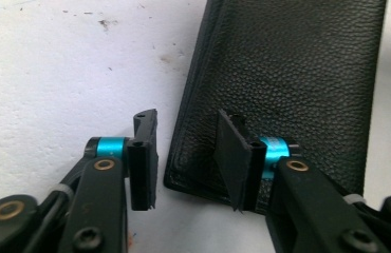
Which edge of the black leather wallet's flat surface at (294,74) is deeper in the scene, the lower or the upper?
upper
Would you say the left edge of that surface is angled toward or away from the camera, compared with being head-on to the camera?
toward
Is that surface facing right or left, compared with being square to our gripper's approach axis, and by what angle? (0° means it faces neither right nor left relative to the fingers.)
1 degree right
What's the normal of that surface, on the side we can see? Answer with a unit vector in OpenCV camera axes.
x=0.13, y=-0.19, z=-0.97
